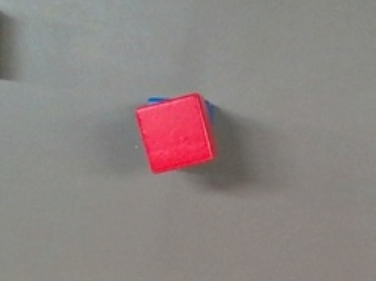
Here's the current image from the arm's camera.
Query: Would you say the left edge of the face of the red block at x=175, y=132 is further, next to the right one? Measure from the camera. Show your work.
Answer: Normal (right, down, forward): (-0.13, 0.06, -0.99)
Result: yes
